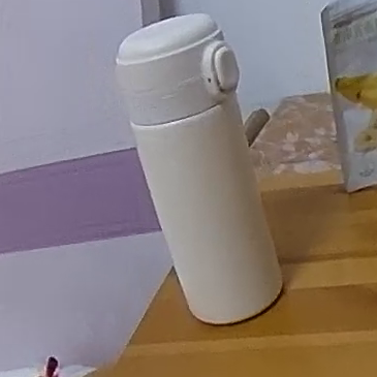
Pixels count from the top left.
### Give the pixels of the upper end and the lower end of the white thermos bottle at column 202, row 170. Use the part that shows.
column 173, row 16 and column 241, row 323

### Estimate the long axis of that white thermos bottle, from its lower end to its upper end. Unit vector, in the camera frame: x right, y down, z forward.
x=-0.24, y=-0.88, z=-0.41

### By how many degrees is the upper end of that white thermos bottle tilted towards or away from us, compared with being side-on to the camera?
24 degrees towards us

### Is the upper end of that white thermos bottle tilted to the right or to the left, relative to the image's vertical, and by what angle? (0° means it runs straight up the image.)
12 degrees to the left

